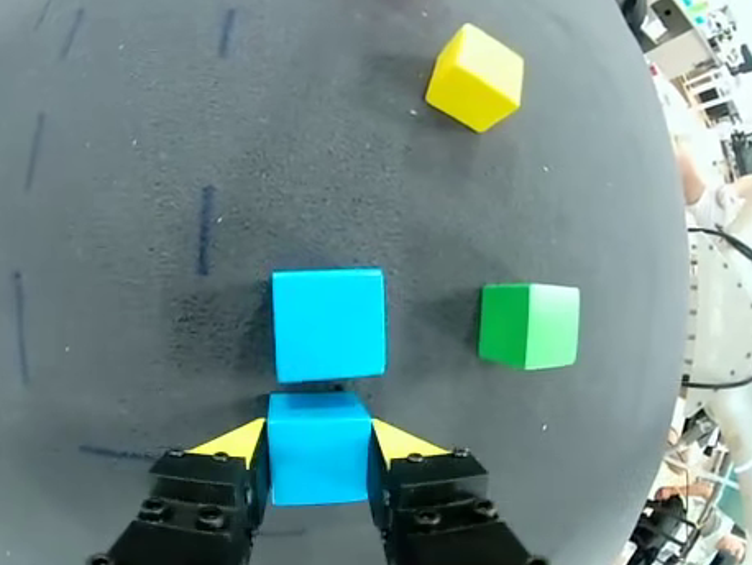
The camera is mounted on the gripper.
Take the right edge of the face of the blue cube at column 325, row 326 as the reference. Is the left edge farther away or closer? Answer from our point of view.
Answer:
Closer
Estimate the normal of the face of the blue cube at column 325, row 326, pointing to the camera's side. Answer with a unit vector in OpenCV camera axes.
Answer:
x=0.30, y=-0.05, z=-0.95
